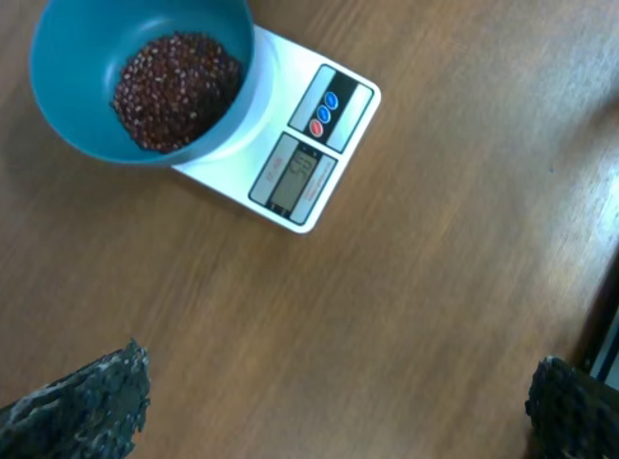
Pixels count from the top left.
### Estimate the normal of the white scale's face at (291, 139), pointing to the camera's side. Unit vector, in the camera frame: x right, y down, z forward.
[-0.03, -0.09, -1.00]

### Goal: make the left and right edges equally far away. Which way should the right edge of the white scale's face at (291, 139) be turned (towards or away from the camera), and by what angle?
turn it 4° away from the camera

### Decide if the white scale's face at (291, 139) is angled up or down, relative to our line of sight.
up

